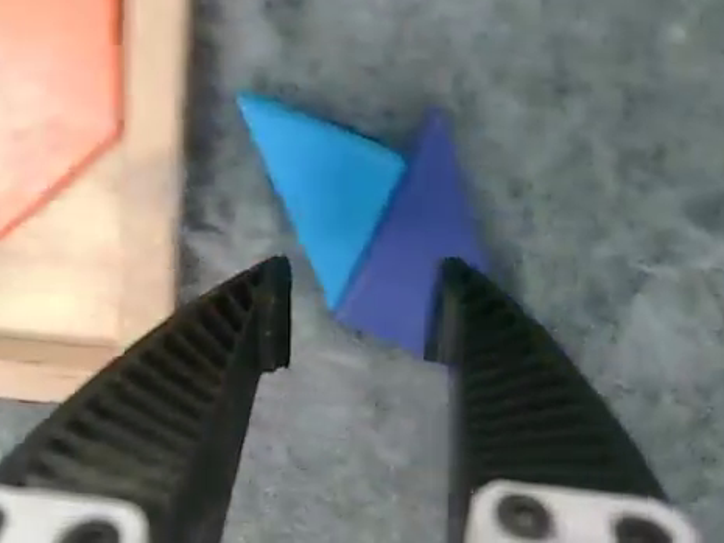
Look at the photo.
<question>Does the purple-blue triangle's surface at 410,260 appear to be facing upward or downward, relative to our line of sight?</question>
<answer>down</answer>
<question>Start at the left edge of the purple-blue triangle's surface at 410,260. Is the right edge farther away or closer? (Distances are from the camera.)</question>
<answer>farther away</answer>
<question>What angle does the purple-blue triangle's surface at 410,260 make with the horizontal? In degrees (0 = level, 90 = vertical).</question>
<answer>3 degrees</answer>
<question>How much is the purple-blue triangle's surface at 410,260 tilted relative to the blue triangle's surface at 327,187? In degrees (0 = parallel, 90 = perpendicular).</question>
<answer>0 degrees</answer>
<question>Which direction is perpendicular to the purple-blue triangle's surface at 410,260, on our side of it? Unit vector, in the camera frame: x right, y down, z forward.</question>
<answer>(0.11, 0.45, -0.89)</answer>
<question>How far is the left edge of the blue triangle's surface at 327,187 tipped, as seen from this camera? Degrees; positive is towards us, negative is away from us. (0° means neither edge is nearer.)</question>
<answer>4</answer>
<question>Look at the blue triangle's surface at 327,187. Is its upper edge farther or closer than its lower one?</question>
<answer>closer</answer>
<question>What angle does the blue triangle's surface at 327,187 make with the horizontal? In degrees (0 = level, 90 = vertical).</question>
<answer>3 degrees</answer>
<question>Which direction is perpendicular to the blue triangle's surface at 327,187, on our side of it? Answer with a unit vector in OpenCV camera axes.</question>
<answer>(0.11, 0.45, -0.88)</answer>
